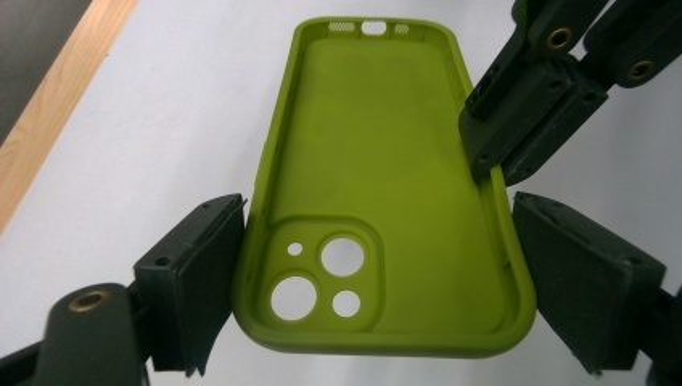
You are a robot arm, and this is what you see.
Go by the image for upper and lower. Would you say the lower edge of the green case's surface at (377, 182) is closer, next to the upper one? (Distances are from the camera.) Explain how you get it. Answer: Normal (right, down, forward): [-0.01, -0.60, -0.80]
Result: yes
